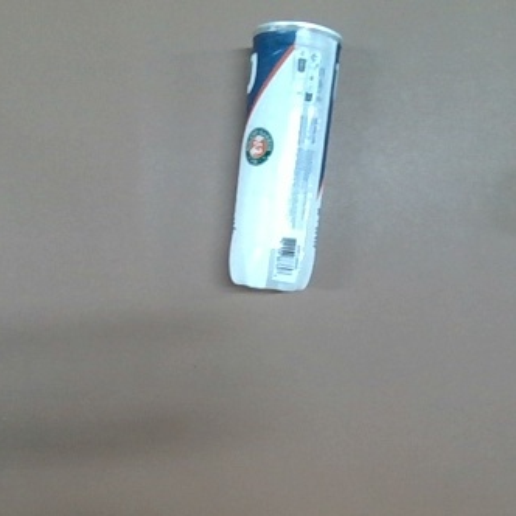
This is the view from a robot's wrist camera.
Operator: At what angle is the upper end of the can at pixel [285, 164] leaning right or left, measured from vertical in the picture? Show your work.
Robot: Ends: upper [301, 22]; lower [271, 290]
Result: Right by 6°.
